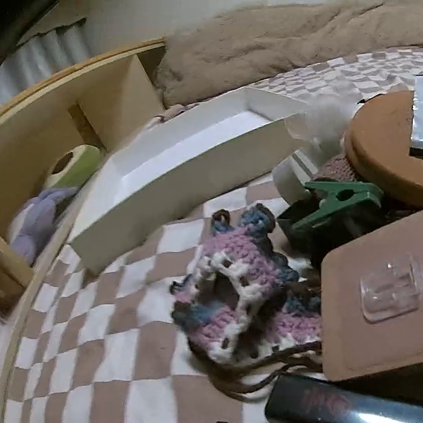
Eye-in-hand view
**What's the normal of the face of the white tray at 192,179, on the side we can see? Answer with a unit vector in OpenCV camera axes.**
[0.16, 0.41, -0.90]

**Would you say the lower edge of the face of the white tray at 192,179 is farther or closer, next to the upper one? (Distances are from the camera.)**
Farther.

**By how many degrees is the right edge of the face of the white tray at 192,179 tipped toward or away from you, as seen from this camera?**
Away by 6 degrees.

